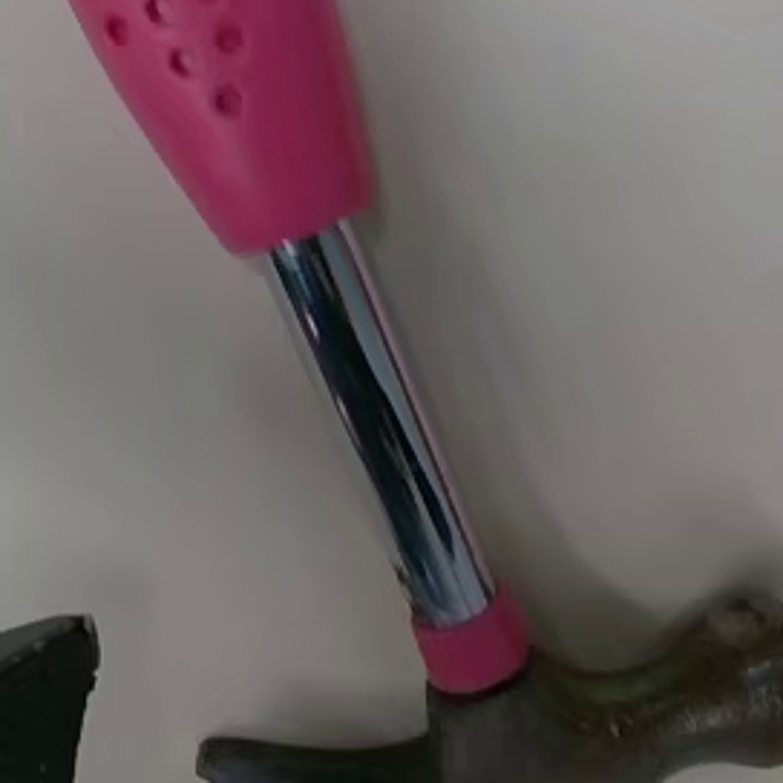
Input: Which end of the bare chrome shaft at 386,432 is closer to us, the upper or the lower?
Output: upper
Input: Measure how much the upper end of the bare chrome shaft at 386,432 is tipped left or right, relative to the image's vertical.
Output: 23° left
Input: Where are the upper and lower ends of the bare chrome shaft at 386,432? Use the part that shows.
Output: 303,235 and 465,622
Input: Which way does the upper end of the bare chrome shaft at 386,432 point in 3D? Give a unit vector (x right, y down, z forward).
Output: [-0.36, -0.88, -0.30]
